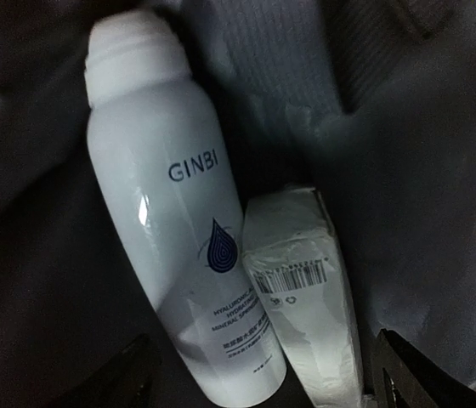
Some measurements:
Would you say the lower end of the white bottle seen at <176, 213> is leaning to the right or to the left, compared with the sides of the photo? Right.
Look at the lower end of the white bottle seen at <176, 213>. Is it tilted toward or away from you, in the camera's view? Away.
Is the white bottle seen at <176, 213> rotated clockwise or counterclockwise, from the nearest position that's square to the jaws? CCW.
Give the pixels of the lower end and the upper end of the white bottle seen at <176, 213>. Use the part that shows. <252, 405> and <128, 12>
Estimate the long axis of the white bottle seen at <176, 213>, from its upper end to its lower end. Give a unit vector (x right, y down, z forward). x=0.24, y=0.93, z=0.27
